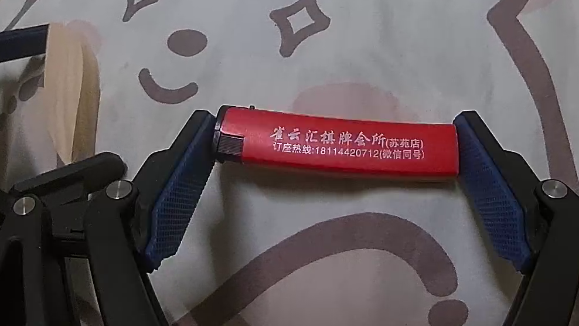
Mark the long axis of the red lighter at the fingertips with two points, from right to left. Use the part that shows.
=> (459, 154) and (214, 129)
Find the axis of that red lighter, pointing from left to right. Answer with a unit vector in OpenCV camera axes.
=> x=0.98, y=0.13, z=-0.18
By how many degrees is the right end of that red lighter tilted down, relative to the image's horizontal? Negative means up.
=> 6
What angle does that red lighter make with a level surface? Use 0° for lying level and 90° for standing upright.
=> 7°
